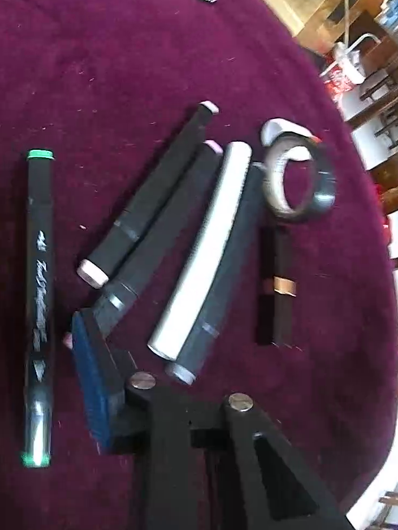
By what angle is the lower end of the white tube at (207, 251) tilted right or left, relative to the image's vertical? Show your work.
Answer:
Ends: lower (158, 355); upper (242, 142)
Result: left by 21°
